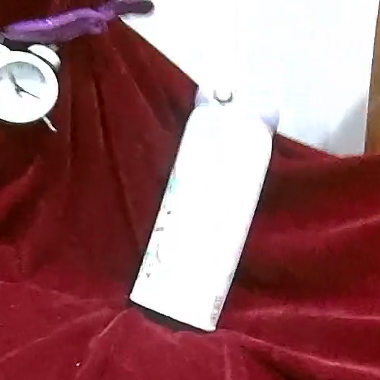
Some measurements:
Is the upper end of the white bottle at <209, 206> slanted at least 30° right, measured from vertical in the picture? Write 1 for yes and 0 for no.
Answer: 0
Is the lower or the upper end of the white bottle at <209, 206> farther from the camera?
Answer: upper
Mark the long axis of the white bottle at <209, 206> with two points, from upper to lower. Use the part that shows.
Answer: <238, 93> and <174, 320>
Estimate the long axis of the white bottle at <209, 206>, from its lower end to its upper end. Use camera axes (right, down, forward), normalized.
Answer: x=0.29, y=-0.93, z=0.22
